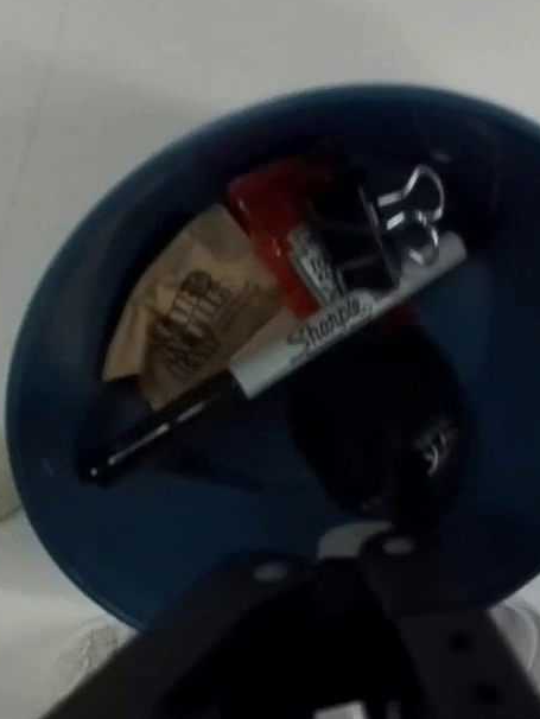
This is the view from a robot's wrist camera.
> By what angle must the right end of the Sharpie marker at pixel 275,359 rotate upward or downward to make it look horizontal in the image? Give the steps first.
Ends: right 465,246; left 79,475
Result: turn it 31 deg down
